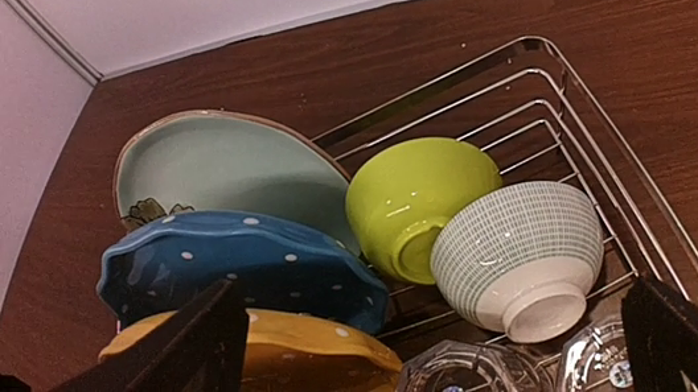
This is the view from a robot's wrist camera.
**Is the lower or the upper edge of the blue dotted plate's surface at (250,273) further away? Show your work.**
Normal (right, down, forward): (0.08, 0.74, -0.66)
Result: Lower

